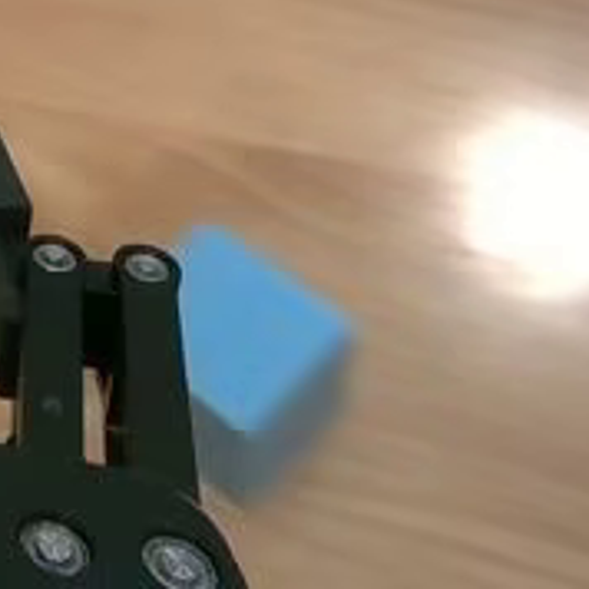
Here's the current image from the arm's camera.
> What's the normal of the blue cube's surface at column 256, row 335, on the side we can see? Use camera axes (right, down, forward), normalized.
x=0.08, y=-0.49, z=-0.86
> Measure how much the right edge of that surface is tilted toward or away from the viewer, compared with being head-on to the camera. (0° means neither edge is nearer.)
away by 4 degrees
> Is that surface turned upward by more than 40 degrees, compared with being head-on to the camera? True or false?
false
